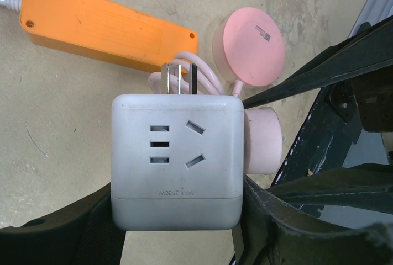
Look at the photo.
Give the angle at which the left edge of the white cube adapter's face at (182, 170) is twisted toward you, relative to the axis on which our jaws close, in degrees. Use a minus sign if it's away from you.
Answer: 2
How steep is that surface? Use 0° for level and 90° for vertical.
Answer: 24°
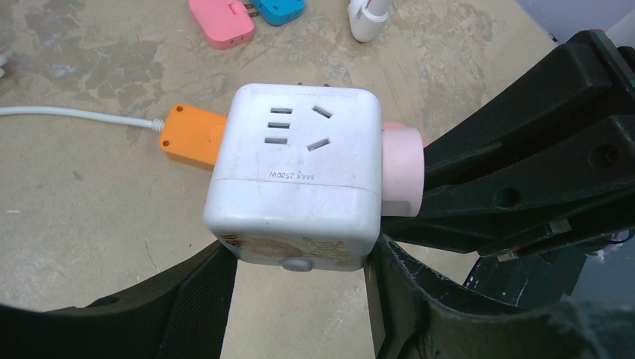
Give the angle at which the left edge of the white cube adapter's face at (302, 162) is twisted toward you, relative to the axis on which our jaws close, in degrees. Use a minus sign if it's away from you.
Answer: 0
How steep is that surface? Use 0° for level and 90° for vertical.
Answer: 20°
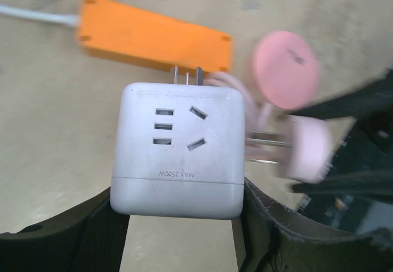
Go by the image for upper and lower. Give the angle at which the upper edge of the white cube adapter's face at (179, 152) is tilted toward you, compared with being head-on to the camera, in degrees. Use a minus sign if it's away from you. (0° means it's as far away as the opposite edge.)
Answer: -7
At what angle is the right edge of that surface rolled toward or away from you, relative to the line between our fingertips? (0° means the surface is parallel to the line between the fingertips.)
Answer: 1° away
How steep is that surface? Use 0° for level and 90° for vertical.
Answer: 21°
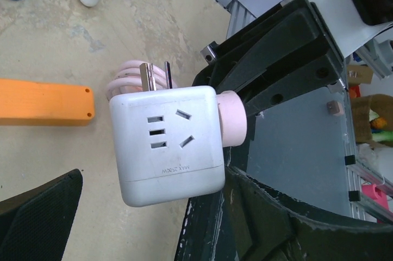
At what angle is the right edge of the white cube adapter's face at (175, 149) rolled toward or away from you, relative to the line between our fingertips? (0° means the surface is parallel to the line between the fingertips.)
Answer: 10° away
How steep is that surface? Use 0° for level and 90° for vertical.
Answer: 29°
